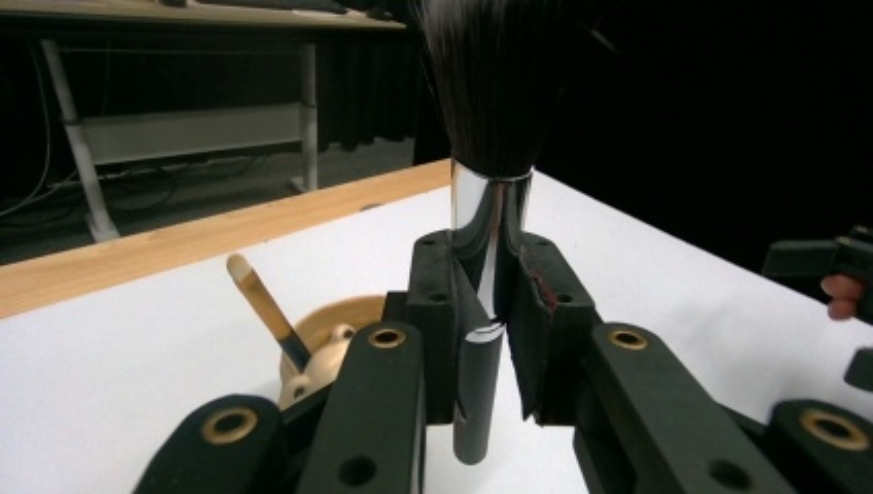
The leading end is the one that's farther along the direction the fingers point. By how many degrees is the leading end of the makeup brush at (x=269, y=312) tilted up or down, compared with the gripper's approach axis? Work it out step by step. Ends: lower (x=308, y=367); upper (x=229, y=256)
Axis, upper to lower (right, down, forward): (0.13, 0.67, 0.73)
Fingers: (0.00, -0.30, 0.95)
Result: 60° down
